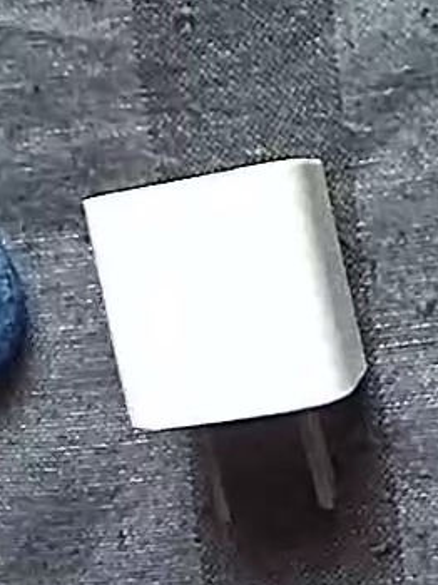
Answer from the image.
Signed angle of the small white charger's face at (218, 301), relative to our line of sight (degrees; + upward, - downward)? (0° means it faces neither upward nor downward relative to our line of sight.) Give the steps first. Normal (right, down, forward): x=-0.22, y=0.01, z=-0.97
Result: -1
